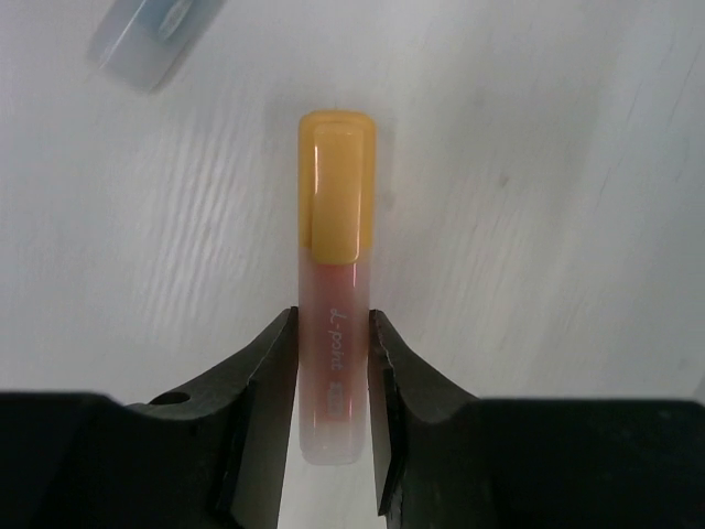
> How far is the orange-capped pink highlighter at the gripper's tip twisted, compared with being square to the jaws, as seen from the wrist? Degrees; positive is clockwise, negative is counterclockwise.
3
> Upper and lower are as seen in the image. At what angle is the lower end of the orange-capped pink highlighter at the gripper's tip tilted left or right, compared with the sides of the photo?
2 degrees left
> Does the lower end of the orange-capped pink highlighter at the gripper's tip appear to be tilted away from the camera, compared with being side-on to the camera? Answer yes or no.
yes
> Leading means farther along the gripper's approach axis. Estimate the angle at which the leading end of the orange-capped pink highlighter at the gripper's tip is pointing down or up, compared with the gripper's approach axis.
46 degrees up
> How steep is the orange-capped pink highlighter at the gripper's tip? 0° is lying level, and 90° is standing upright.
8 degrees
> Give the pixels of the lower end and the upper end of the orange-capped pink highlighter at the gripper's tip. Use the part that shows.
(327, 464) and (341, 111)
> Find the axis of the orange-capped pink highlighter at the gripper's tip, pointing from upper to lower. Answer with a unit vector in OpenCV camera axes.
[-0.05, 0.99, 0.10]
